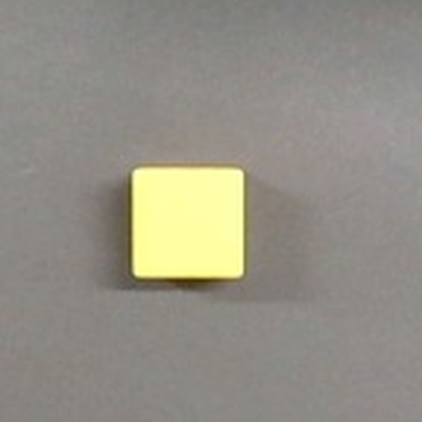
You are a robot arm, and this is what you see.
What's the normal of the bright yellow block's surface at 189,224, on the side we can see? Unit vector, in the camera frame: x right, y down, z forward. [0.04, -0.05, -1.00]
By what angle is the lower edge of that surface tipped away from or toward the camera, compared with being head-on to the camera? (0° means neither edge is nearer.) 2 degrees toward the camera.
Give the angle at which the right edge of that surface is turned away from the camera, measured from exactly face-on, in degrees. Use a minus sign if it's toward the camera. 1
